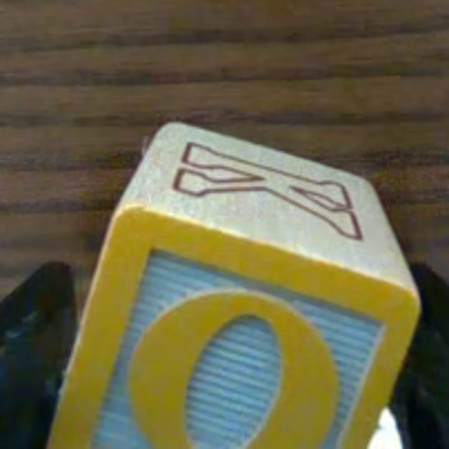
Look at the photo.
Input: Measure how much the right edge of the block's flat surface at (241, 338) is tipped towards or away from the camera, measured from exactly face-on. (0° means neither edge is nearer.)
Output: towards the camera by 1°
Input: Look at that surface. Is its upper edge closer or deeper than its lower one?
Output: closer
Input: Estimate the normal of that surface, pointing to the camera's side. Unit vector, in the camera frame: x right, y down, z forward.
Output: x=-0.03, y=0.31, z=-0.95
